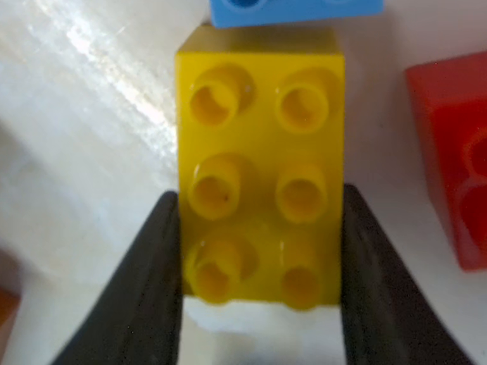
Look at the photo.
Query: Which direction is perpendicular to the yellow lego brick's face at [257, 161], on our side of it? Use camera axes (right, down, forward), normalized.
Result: x=-0.10, y=0.46, z=-0.88
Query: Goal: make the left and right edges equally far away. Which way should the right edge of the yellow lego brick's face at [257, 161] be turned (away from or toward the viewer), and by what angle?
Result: turn it 4 degrees away from the viewer
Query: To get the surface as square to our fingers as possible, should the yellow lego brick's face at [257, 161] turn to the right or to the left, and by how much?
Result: turn it 3 degrees right
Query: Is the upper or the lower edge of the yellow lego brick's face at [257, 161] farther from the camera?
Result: lower
